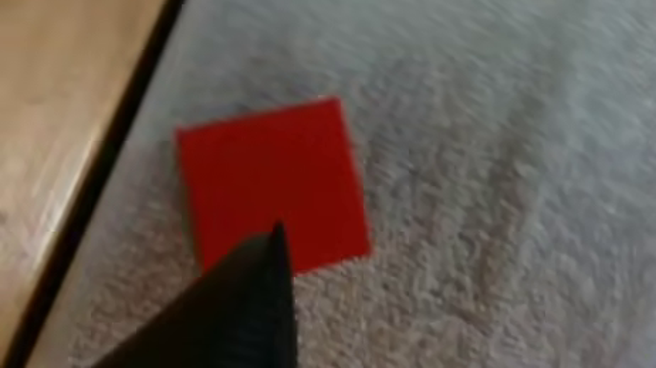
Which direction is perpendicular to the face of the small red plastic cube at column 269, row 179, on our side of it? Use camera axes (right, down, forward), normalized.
[0.24, -0.16, -0.96]

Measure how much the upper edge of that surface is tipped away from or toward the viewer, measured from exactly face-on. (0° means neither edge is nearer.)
10 degrees away

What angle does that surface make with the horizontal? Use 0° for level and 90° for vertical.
11 degrees

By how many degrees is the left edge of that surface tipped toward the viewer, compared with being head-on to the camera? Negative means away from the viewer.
10

